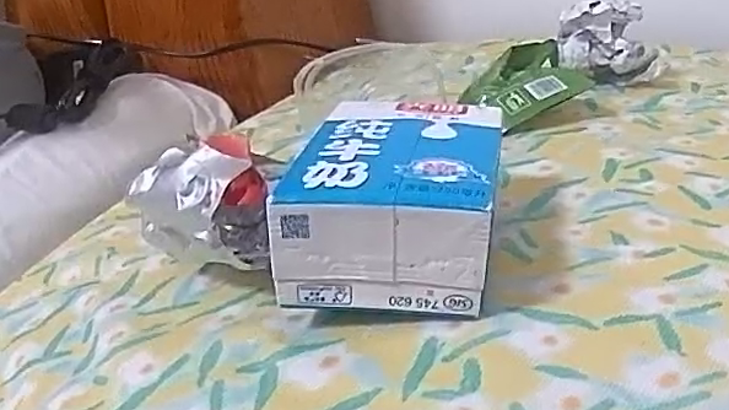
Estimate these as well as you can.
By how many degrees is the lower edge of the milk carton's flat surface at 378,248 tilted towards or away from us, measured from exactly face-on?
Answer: 29° away from us
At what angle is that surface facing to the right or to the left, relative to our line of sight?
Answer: 10° to the left
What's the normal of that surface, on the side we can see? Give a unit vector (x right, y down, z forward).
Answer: x=-0.17, y=0.43, z=-0.89
